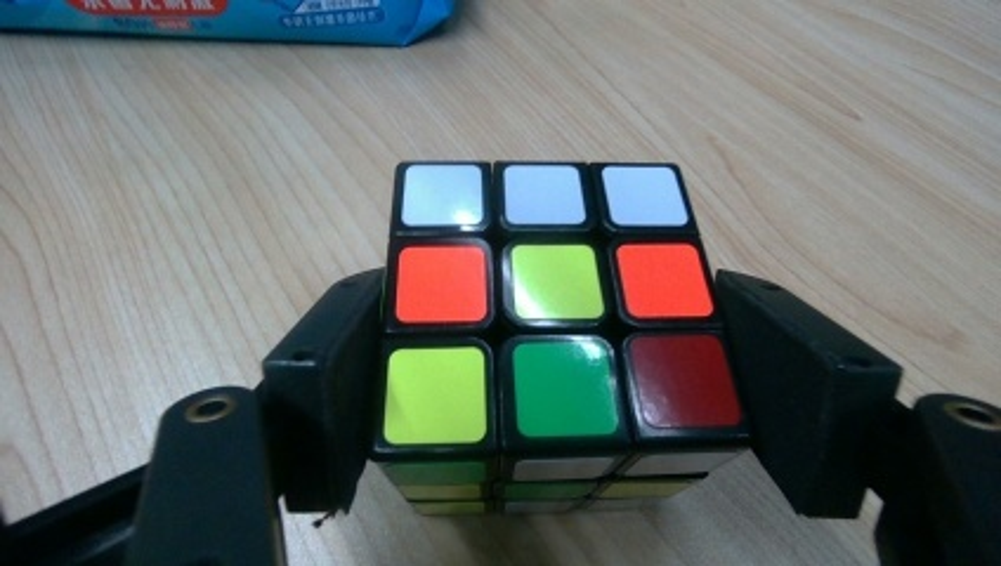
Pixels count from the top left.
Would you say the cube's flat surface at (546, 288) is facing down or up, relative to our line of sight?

up

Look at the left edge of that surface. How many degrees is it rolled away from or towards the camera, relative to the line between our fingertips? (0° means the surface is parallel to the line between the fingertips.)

1° towards

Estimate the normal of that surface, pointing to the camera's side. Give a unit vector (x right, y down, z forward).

(0.03, -0.45, -0.89)

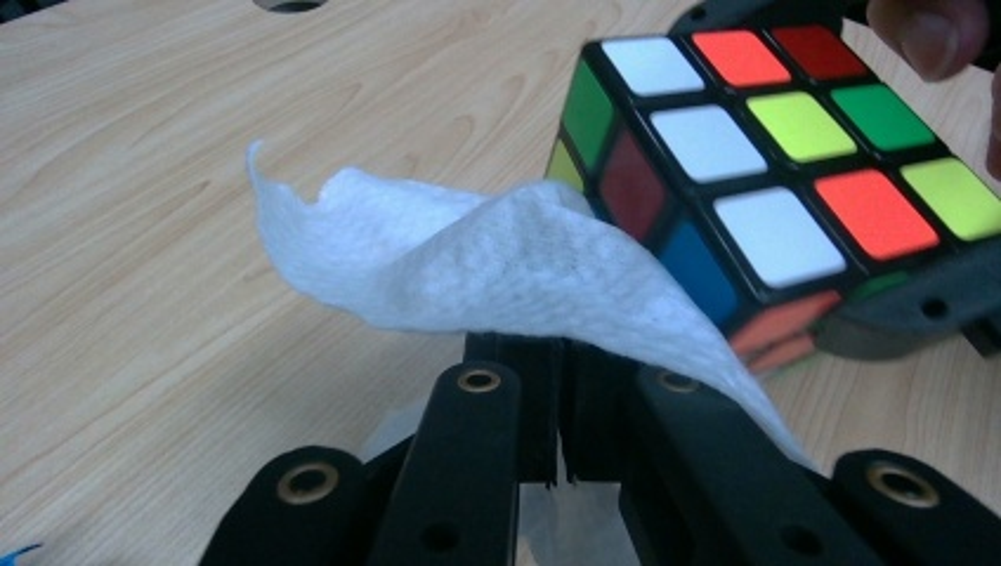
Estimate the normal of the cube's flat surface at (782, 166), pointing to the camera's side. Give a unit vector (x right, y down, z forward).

(0.11, -0.50, -0.86)

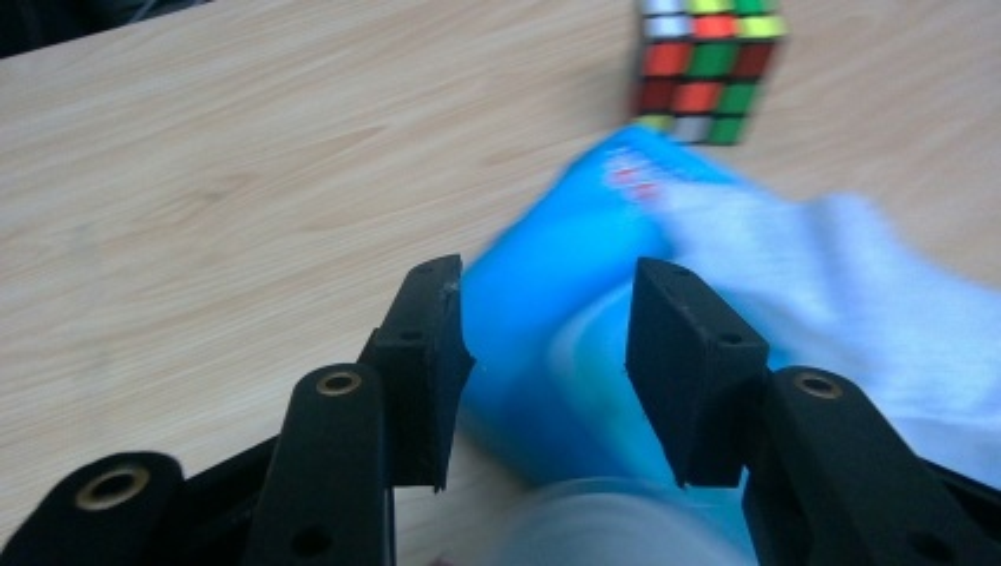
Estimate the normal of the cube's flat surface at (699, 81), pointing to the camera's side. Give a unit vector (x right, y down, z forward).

(-0.06, 0.75, -0.66)

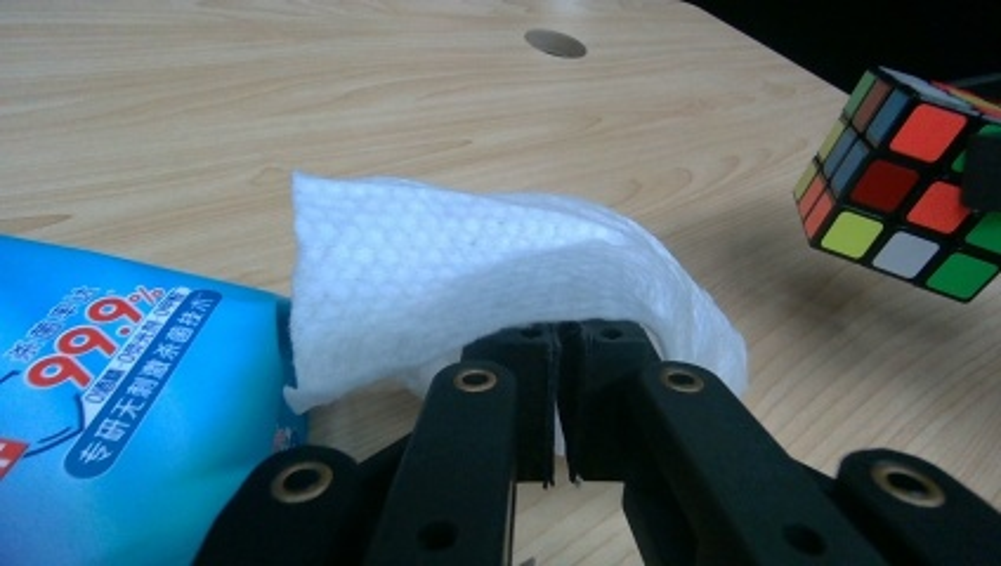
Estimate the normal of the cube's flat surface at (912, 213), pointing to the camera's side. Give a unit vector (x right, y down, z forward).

(-0.34, 0.50, -0.79)

